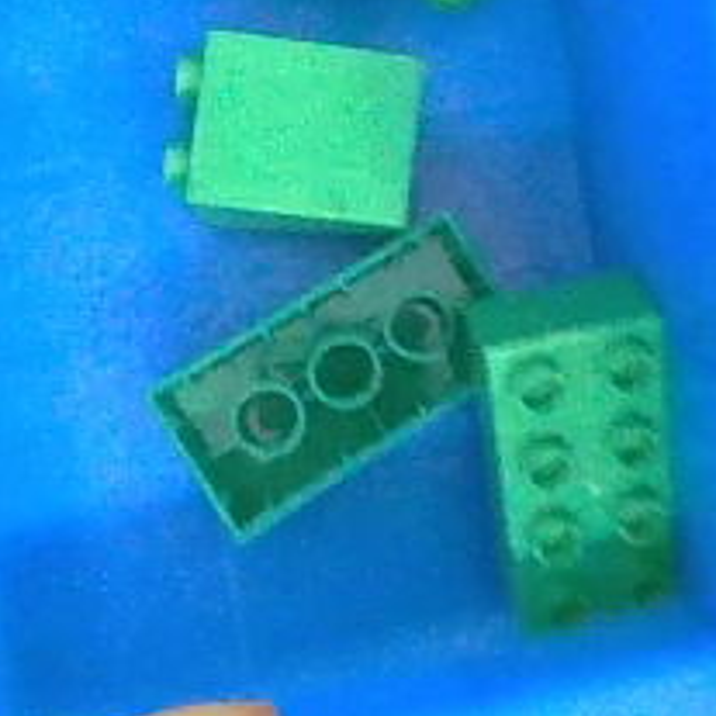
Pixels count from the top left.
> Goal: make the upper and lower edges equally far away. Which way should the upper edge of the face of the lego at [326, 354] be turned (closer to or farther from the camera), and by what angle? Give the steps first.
Normal (right, down, forward): (-0.02, -0.07, -1.00)
Result: turn it 4 degrees closer to the camera
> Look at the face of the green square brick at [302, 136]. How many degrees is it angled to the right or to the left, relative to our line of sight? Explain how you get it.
Normal (right, down, forward): (0.00, -0.02, -1.00)
Result: 2 degrees to the left
